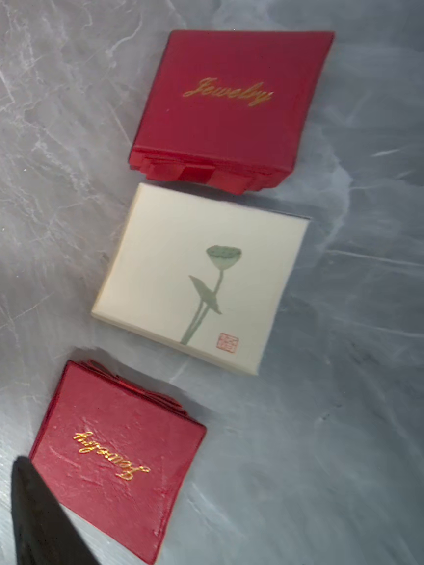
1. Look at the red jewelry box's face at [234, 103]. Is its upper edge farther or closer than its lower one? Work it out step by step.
Normal (right, down, forward): (0.28, -0.18, -0.94)
Result: Farther.
